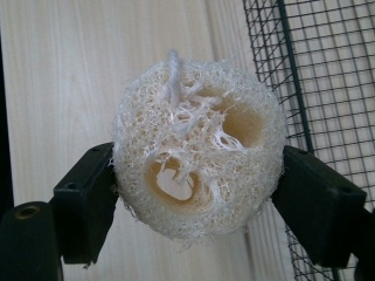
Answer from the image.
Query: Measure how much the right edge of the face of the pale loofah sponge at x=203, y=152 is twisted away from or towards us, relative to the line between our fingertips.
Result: 3° away
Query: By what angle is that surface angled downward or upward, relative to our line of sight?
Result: 7° down
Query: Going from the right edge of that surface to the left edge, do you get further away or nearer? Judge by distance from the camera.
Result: nearer
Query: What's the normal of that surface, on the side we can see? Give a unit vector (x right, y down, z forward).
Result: [0.13, 0.08, -0.99]
